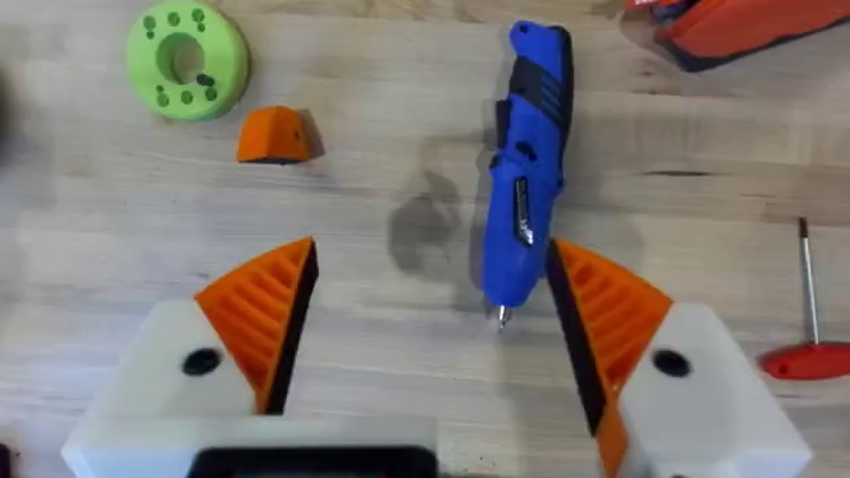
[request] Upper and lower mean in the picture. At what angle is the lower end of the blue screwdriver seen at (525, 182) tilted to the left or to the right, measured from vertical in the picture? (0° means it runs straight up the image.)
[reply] To the left by 9°
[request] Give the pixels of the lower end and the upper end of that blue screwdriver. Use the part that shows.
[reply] (501, 328) and (550, 23)
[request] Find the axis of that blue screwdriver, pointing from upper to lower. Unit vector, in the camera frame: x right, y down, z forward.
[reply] x=-0.14, y=0.98, z=0.10
